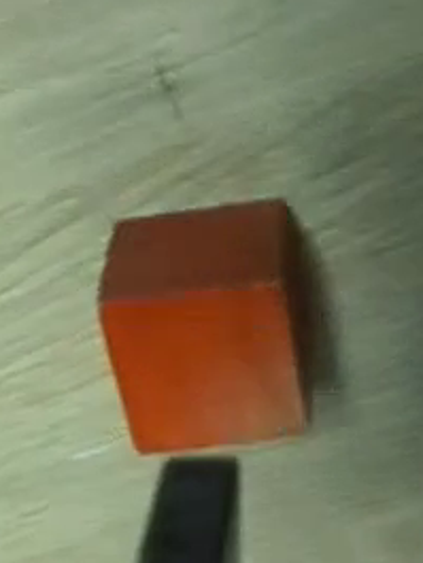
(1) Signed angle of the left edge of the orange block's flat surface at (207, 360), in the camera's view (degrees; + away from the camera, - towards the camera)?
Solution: 4
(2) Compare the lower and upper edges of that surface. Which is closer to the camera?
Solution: The upper edge
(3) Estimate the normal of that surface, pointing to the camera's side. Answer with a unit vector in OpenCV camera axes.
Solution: (-0.06, 0.48, -0.88)
